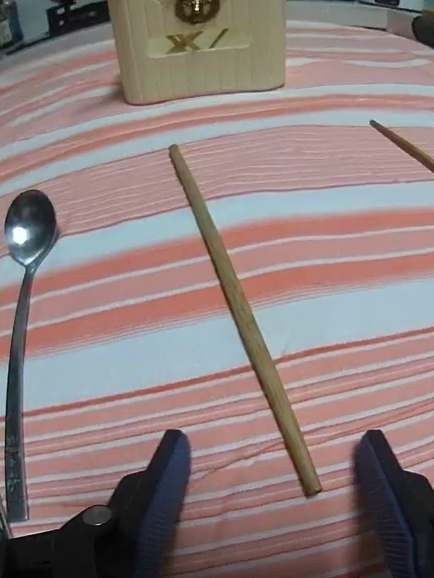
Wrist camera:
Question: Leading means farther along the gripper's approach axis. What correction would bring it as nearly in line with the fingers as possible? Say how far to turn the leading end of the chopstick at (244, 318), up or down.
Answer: turn it 39° down

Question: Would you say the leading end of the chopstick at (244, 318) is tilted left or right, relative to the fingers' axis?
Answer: left

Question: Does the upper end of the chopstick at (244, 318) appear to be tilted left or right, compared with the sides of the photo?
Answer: left

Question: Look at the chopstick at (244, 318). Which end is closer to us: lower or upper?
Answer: lower

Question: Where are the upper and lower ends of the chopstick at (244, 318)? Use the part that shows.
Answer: (173, 144) and (317, 492)

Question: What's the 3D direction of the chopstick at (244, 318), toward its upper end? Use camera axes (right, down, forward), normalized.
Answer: [-0.26, -0.68, 0.68]

